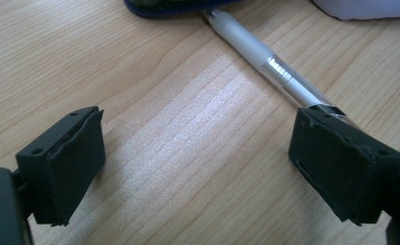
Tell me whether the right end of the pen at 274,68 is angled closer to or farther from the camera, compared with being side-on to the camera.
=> closer
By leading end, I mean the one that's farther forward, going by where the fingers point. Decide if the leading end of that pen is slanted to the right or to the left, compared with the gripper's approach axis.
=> left
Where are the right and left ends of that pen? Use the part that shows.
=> 350,133 and 205,10
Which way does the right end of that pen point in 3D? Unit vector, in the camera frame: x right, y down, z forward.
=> [0.64, 0.72, -0.28]
